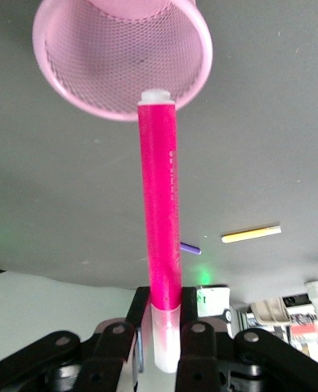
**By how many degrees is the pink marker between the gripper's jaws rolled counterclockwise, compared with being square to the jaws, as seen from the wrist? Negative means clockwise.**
0

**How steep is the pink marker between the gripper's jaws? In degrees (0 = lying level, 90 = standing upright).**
47 degrees

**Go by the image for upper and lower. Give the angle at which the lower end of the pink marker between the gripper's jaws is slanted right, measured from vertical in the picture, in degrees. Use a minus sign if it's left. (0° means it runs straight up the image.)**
3

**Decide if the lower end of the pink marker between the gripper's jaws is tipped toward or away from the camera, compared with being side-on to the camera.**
away from the camera

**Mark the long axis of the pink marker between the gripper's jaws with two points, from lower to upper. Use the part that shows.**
(170,372) and (156,90)

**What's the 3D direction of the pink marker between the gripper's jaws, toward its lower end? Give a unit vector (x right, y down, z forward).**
x=0.05, y=0.96, z=0.27

